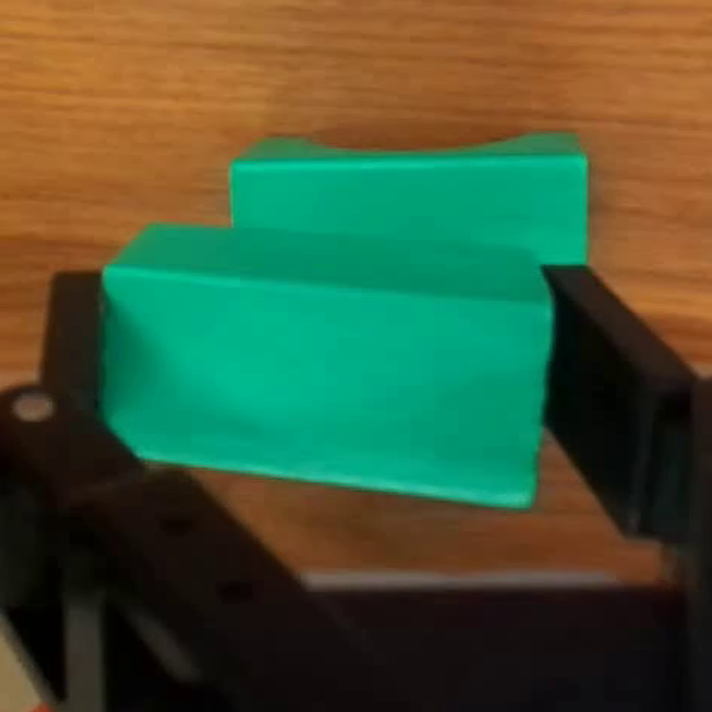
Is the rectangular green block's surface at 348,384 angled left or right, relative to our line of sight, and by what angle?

left by 6 deg

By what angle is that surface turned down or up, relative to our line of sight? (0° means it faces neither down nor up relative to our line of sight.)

down by 19 deg

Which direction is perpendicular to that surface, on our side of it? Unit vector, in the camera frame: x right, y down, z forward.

(-0.09, 0.30, -0.95)

